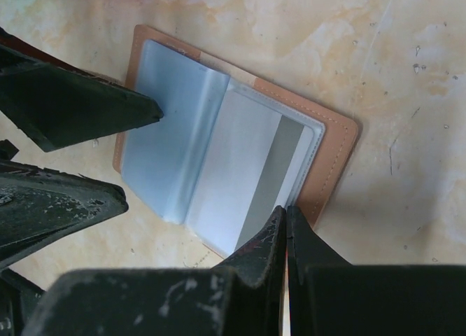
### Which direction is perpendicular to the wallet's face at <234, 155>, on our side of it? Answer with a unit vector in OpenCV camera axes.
[-0.61, 0.11, -0.79]

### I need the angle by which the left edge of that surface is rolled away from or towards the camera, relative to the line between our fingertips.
26 degrees away

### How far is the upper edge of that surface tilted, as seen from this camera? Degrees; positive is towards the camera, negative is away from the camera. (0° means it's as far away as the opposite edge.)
5

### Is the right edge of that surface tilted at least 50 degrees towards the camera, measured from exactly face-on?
no

